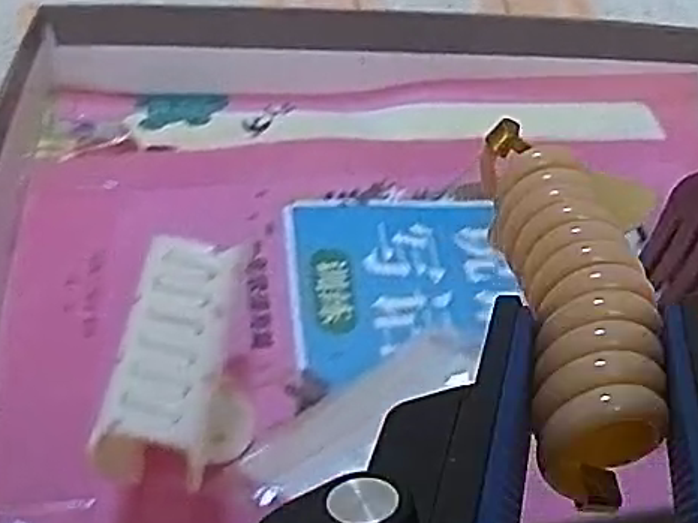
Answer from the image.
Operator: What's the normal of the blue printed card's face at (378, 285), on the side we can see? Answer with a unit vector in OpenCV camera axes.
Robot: (0.04, -0.68, -0.73)
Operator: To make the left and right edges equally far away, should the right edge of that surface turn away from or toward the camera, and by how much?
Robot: Turn it 5° toward the camera.
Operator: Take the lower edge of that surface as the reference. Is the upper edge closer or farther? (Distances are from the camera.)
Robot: Farther.
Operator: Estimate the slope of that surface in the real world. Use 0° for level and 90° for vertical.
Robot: 3°.
